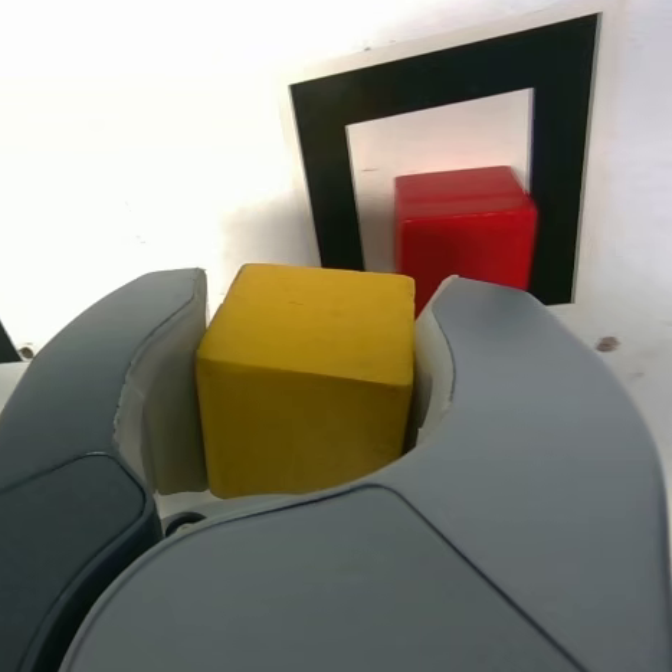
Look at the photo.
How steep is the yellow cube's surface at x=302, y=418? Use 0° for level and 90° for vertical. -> 6°.
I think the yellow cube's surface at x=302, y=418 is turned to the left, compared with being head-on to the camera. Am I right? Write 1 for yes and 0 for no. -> 1
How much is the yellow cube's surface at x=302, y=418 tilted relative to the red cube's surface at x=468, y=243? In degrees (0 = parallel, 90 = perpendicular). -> 6°.
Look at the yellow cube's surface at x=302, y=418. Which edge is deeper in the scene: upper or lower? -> The lower edge.
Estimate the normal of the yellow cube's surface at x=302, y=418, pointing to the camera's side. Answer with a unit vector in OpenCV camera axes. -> [-0.09, 0.50, -0.86]
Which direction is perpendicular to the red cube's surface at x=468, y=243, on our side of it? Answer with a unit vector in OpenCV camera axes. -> [-0.03, 0.57, -0.82]
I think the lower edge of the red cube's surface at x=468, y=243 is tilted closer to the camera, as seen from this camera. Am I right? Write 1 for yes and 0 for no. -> 0
